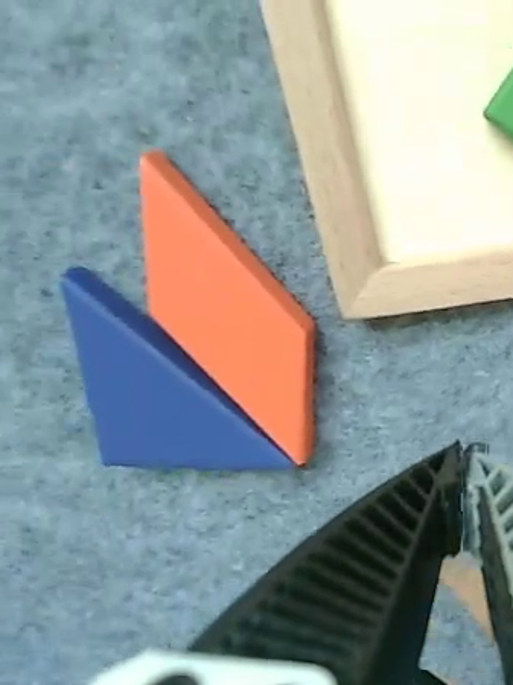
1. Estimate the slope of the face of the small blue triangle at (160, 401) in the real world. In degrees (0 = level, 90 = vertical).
2 degrees
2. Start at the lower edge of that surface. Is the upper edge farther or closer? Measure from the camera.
Closer
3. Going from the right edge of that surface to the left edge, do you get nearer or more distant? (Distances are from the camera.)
More distant
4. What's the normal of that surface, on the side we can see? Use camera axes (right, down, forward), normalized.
x=-0.30, y=0.32, z=-0.90
